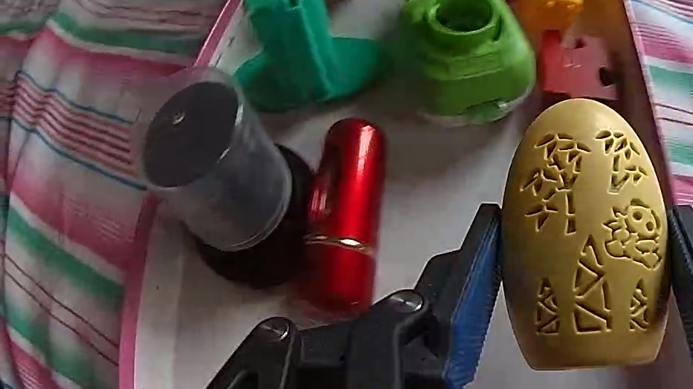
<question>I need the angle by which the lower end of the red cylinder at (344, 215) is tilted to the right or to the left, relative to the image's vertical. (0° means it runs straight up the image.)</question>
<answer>6 degrees to the left.</answer>
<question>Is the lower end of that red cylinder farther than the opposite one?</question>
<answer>Nope.</answer>
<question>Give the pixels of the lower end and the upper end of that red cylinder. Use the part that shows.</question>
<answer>(337, 313) and (357, 118)</answer>
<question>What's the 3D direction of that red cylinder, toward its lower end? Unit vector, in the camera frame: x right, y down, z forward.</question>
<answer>[-0.13, 0.89, -0.44]</answer>
